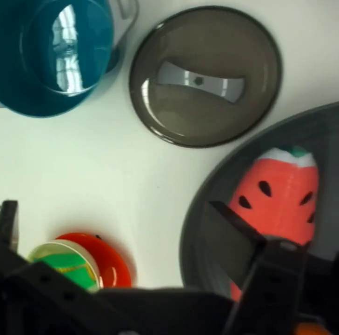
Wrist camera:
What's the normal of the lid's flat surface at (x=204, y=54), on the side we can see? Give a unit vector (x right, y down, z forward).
[-0.08, 0.23, -0.97]
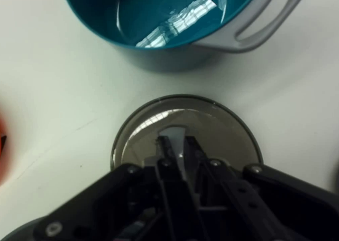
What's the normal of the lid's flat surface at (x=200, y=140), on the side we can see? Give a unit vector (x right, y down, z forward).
[-0.08, -0.04, -1.00]
